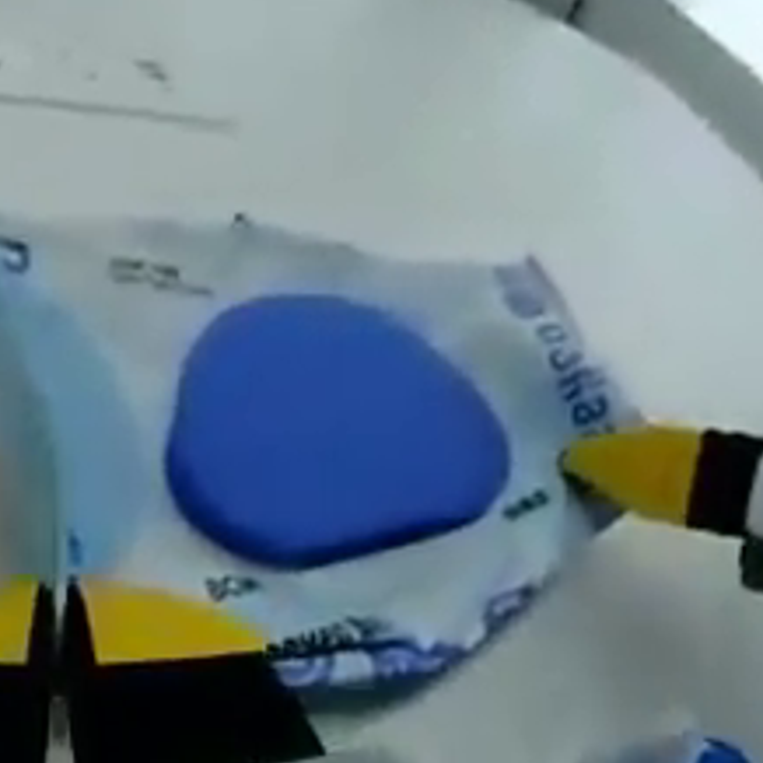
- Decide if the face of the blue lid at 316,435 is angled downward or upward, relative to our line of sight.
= Up.
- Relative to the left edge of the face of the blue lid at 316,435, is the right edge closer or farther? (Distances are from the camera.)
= Farther.
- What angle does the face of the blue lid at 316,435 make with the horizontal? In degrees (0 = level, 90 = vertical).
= 5 degrees.
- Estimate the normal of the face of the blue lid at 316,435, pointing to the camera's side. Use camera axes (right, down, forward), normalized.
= x=0.51, y=-0.55, z=-0.66
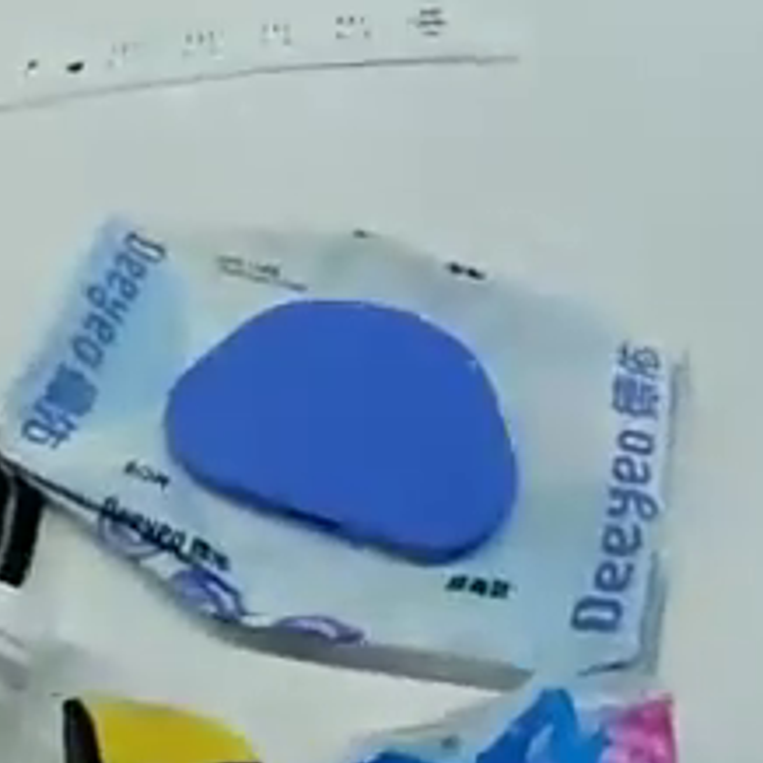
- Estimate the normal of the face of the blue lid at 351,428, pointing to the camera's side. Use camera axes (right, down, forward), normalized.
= x=0.03, y=-0.51, z=-0.86
